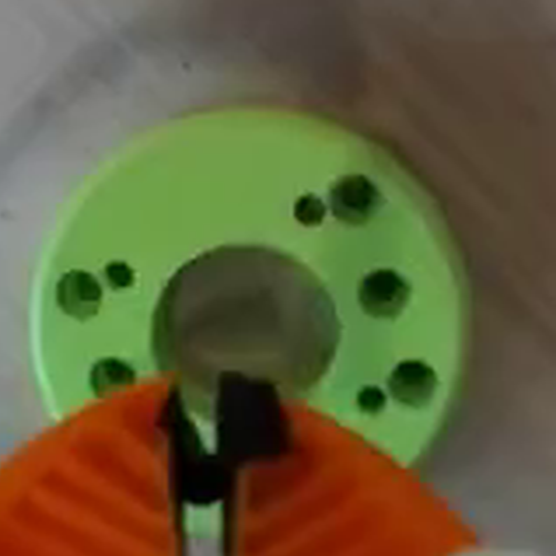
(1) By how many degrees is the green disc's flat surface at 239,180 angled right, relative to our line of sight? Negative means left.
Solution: -3
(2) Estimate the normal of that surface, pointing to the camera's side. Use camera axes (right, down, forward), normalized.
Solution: x=-0.03, y=0.12, z=-0.99
